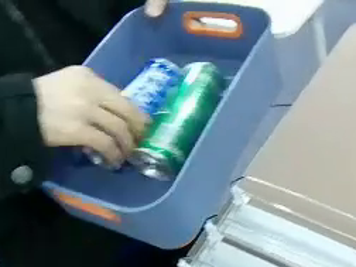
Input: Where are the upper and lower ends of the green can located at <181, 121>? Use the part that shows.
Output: <215, 65> and <148, 177>
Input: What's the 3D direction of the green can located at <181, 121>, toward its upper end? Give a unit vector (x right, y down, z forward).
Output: x=0.43, y=-0.76, z=0.48
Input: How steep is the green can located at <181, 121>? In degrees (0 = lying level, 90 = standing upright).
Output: 3 deg.
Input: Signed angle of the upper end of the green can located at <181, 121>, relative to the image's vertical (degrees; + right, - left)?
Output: 31
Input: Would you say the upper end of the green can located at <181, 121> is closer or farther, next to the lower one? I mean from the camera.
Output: Farther.
